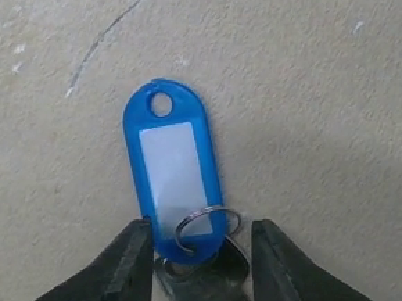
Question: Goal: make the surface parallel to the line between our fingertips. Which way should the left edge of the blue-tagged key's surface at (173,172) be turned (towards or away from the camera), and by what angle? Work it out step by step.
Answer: Normal (right, down, forward): x=-0.09, y=0.11, z=-0.99
Line between the fingertips: x=1.00, y=0.00, z=-0.01
Result: Turn it towards the camera by 5°.

